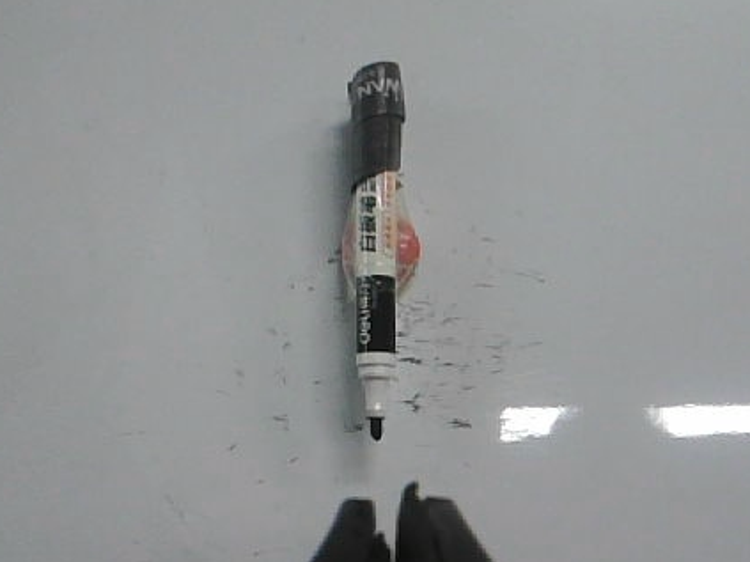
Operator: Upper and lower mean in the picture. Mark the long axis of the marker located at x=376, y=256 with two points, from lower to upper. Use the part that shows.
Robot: x=375, y=438 and x=377, y=62
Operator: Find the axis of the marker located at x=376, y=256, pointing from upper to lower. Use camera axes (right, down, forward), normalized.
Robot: [-0.01, 0.98, -0.19]
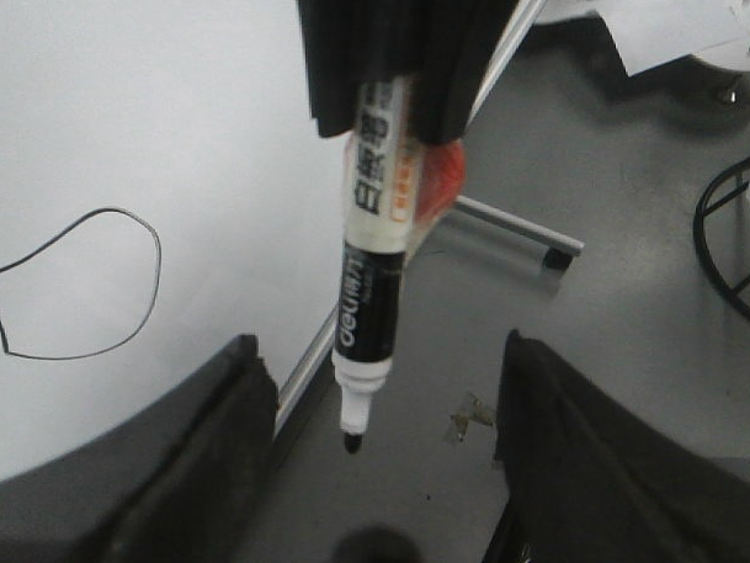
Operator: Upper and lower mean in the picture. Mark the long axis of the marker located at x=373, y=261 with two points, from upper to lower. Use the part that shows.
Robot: x=390, y=75 and x=355, y=453
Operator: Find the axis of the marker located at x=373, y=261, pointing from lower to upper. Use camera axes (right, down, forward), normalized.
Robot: [0.09, -0.93, -0.36]
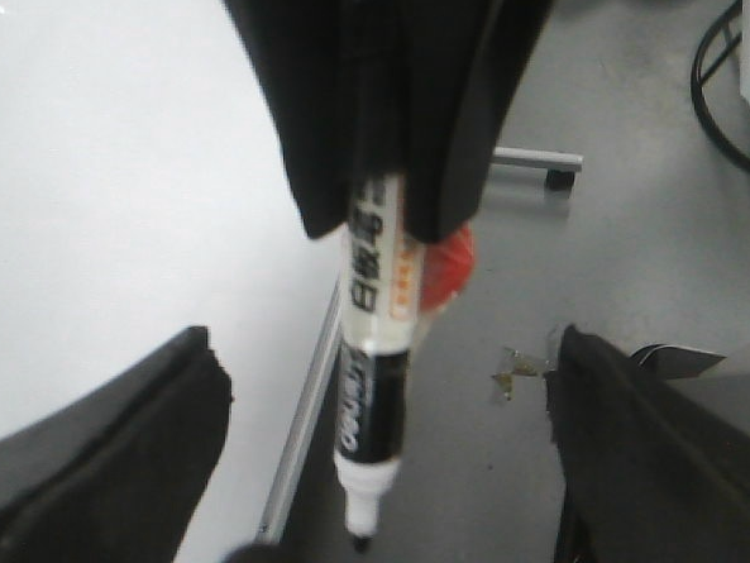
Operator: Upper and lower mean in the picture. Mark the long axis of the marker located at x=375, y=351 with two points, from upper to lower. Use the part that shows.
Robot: x=383, y=174 and x=365, y=551
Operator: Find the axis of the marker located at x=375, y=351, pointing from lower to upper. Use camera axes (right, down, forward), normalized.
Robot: [0.04, -0.87, -0.50]
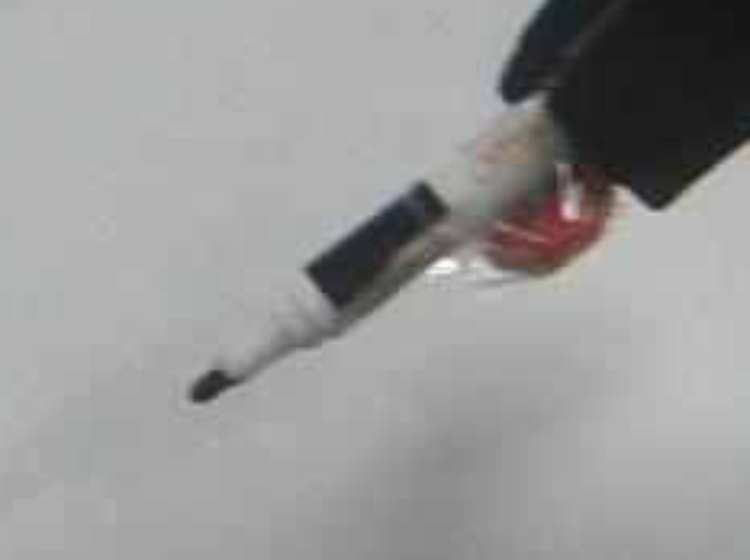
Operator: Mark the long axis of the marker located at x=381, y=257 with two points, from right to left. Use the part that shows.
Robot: x=561, y=122 and x=192, y=398
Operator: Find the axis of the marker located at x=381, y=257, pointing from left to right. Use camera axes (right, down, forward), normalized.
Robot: [0.78, -0.62, -0.08]
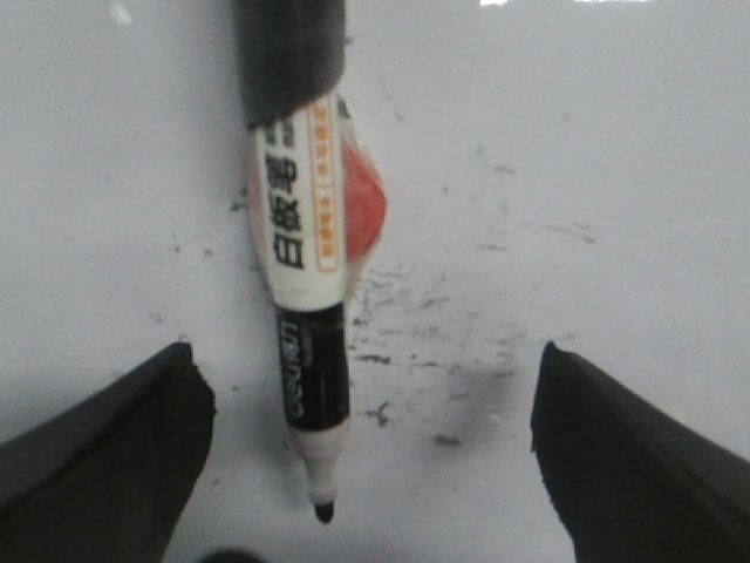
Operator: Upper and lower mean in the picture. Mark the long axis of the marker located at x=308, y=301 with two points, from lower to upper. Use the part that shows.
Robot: x=324, y=522 and x=293, y=94
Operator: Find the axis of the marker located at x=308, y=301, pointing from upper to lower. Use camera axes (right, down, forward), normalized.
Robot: [0.02, 0.92, 0.40]
